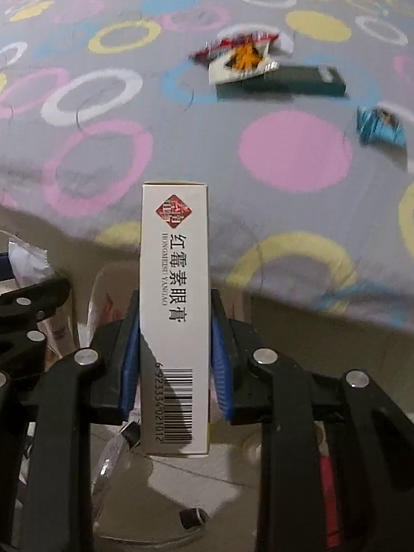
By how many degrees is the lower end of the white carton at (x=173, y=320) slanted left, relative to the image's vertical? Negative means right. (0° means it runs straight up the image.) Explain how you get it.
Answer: Ends: lower (x=175, y=455); upper (x=172, y=182)
Result: -1
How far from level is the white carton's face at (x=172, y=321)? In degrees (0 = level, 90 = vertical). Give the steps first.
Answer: Normal (right, down, forward): (0.11, -0.09, -0.99)
Up: (0.00, -0.30, -0.95)
Result: 14 degrees
